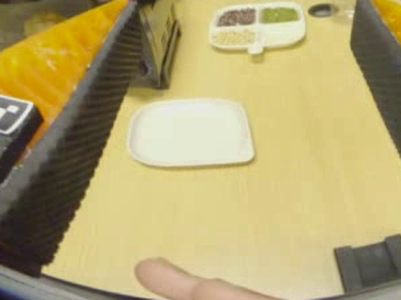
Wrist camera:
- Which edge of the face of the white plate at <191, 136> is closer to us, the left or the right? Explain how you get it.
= Normal (right, down, forward): [-0.19, -0.65, -0.74]
Result: the right edge
